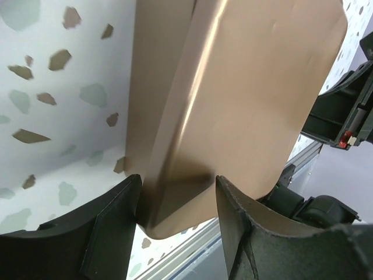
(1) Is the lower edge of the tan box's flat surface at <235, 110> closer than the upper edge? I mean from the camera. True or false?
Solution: False
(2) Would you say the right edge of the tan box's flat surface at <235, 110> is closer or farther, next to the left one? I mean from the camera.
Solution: Farther
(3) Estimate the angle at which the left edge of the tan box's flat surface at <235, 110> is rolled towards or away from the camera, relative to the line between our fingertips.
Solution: Towards the camera by 40°
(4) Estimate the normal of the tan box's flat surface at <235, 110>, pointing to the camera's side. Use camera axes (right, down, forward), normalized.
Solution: (0.65, 0.41, -0.65)
